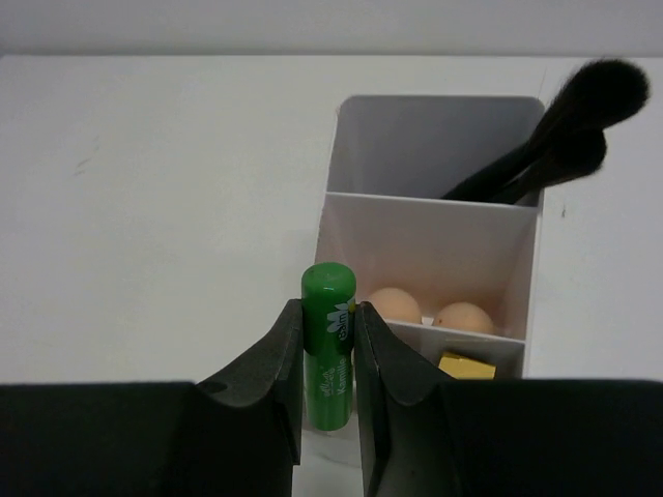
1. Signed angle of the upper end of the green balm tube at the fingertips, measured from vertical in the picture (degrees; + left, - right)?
0
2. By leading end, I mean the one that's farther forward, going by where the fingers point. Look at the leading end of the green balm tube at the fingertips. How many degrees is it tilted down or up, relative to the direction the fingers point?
up by 63 degrees
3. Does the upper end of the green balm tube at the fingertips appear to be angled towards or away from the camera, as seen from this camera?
towards
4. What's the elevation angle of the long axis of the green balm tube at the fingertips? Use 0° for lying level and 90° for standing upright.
57 degrees
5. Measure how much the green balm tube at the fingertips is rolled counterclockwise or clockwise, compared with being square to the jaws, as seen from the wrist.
clockwise by 1 degree
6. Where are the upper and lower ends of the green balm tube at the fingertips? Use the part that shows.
<326, 262> and <326, 430>
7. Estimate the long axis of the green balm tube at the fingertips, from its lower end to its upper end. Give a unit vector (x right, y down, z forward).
x=0.01, y=-0.93, z=-0.37
